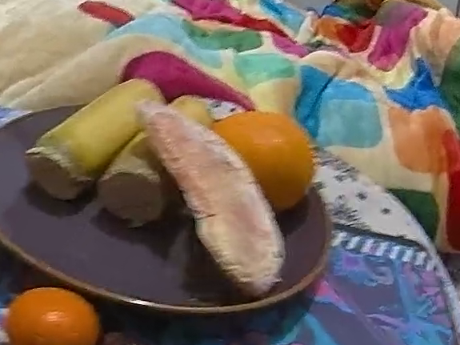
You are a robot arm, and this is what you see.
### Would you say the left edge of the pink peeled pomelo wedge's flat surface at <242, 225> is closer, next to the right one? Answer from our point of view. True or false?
True

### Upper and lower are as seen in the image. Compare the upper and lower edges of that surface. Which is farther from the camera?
The upper edge

